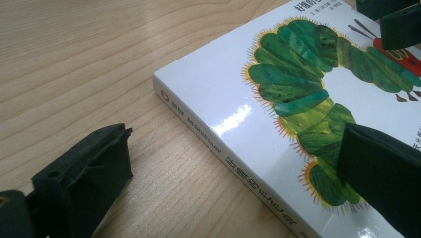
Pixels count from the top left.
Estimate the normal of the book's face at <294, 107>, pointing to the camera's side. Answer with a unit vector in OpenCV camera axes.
x=0.18, y=-0.50, z=-0.85

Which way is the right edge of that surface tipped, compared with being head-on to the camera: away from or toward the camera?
away from the camera

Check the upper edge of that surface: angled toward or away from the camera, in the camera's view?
away from the camera

